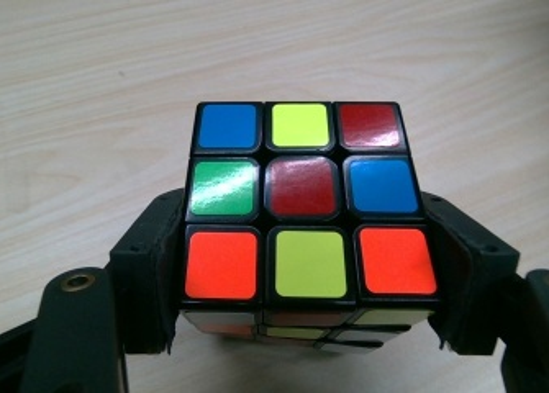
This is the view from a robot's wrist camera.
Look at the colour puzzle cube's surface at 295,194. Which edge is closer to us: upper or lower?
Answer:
The lower edge.
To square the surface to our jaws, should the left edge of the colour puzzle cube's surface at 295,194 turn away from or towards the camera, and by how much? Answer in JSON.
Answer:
{"turn": "towards", "degrees": 6}
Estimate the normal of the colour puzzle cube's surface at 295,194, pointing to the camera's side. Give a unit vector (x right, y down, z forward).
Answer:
x=-0.08, y=-0.49, z=-0.87
